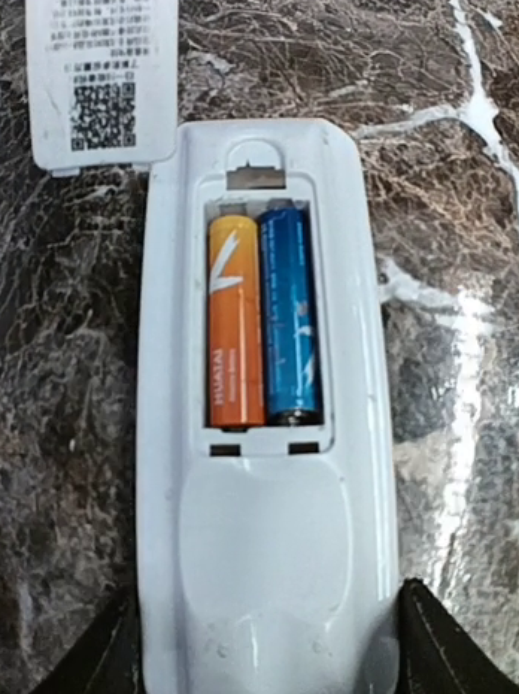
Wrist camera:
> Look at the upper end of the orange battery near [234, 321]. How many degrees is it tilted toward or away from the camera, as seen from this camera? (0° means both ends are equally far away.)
21 degrees away from the camera
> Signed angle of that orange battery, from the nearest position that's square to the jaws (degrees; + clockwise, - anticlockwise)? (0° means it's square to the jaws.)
-4
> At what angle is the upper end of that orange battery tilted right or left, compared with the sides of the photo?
3 degrees left
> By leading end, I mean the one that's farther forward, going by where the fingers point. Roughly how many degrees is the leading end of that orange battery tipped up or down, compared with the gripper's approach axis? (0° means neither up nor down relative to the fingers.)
48 degrees up
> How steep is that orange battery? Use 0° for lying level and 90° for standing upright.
1 degree
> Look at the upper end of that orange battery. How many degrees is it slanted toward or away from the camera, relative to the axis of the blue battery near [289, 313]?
1 degree toward the camera
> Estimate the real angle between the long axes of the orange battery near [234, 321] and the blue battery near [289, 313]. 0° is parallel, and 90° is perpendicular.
1 degree
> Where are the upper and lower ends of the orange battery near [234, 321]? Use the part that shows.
[228, 216] and [240, 426]
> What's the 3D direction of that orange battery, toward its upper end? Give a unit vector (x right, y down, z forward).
(-0.07, -0.95, 0.29)
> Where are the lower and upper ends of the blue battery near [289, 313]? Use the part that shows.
[296, 424] and [280, 203]
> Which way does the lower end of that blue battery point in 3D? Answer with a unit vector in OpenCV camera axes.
(0.05, 0.95, -0.30)
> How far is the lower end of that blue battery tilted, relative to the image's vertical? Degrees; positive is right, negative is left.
4
